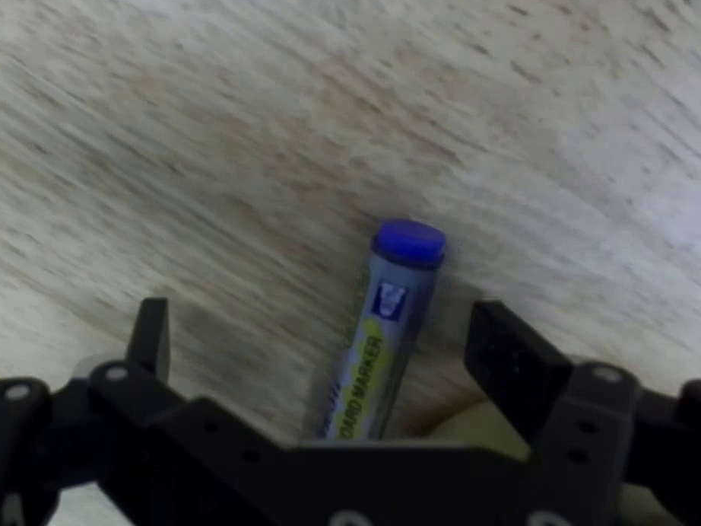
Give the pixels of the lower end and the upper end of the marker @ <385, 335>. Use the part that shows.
<349, 450> and <420, 222>
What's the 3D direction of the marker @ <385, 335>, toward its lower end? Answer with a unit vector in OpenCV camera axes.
[-0.24, 0.91, 0.34]
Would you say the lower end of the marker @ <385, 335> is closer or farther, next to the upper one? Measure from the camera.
farther
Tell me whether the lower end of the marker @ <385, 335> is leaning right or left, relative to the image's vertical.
left
